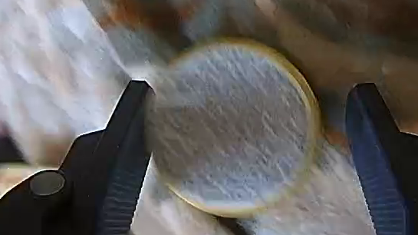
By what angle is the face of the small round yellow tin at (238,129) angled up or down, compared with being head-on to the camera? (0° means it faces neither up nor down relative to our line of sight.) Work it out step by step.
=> Normal (right, down, forward): (-0.35, -0.05, -0.93)
Result: 1 degree up
